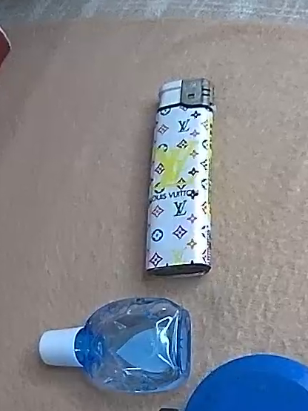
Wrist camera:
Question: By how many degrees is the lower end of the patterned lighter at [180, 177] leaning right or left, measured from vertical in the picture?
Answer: left by 2 degrees

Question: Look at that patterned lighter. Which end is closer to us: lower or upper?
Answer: the lower end

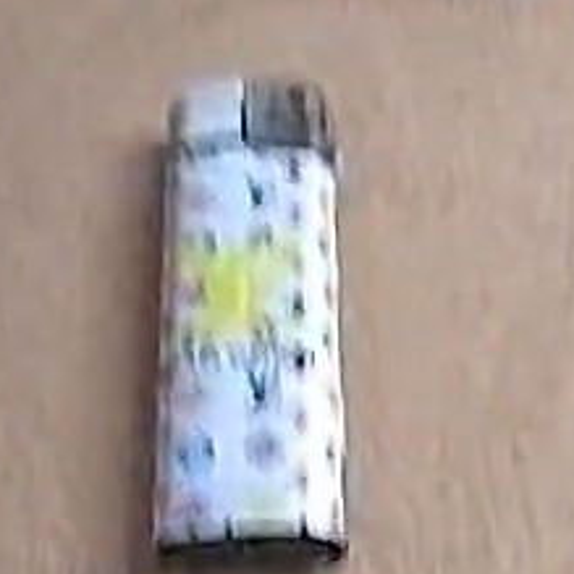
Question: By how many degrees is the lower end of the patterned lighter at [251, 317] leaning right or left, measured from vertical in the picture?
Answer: 0 degrees

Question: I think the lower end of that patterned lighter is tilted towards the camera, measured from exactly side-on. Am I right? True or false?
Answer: true

